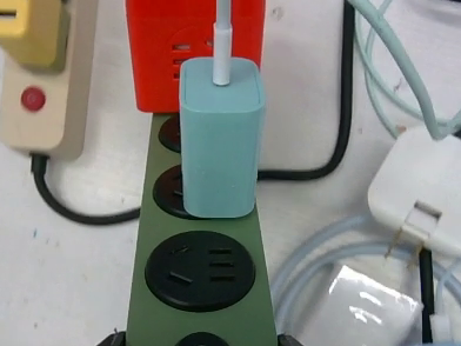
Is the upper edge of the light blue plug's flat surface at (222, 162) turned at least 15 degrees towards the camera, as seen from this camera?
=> Yep
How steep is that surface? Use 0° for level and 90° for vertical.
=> 40 degrees
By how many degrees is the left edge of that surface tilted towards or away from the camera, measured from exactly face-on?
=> 2 degrees towards
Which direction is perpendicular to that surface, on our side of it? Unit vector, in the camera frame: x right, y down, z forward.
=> (0.05, 0.44, -0.90)
